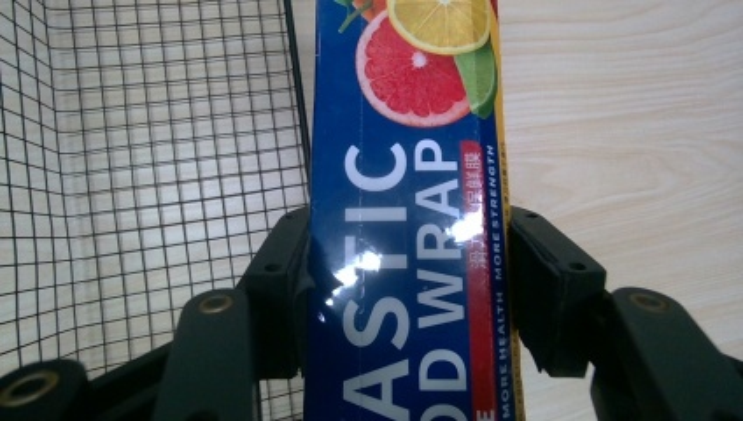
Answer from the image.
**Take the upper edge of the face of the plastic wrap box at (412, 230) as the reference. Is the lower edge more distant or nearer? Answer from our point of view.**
nearer

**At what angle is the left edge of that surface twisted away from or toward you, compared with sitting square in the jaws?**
toward by 3 degrees

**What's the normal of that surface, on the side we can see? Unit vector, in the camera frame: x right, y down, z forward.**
(0.06, -0.23, -0.97)

